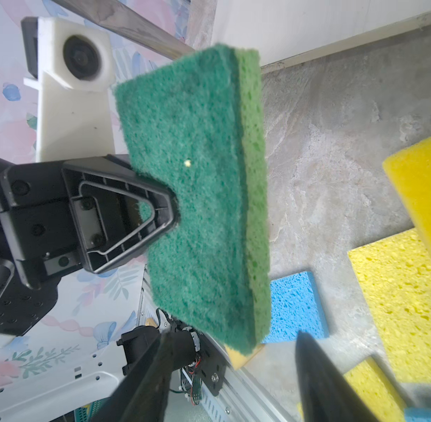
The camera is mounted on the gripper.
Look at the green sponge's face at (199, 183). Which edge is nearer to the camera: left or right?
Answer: Right
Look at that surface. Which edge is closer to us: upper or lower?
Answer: Upper
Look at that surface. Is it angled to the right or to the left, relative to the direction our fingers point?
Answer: Left
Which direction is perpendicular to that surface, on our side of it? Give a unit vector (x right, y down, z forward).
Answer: [-0.65, 0.26, -0.72]
